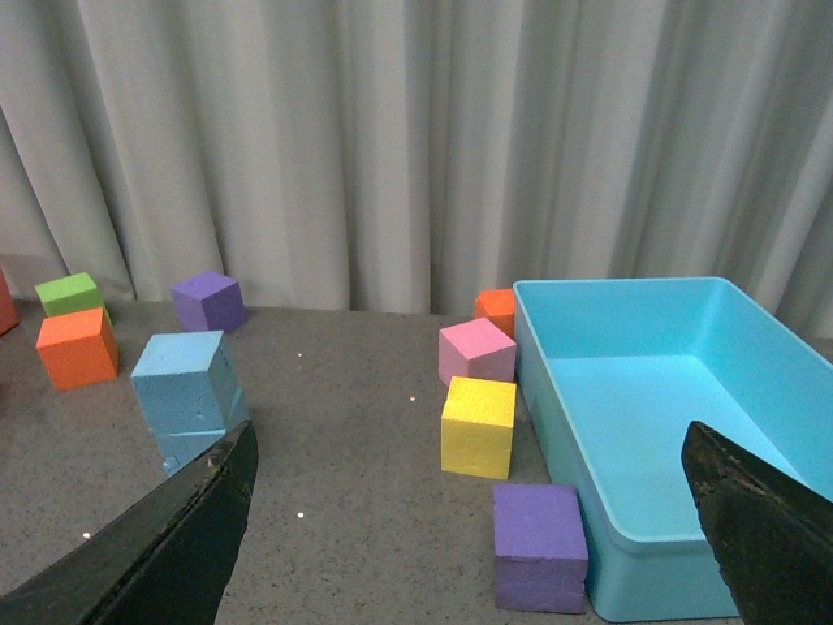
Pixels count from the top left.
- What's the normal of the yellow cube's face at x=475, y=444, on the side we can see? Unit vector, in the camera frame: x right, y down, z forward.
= [-0.23, 0.48, -0.85]
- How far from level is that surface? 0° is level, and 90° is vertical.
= 90 degrees.
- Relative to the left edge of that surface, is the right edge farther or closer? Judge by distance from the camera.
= Closer.
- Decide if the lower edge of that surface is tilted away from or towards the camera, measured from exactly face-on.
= Away from the camera.
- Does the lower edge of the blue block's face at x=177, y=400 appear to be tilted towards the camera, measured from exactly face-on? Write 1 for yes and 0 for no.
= 0
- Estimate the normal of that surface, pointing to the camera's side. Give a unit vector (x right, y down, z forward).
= [0.11, 0.49, -0.87]
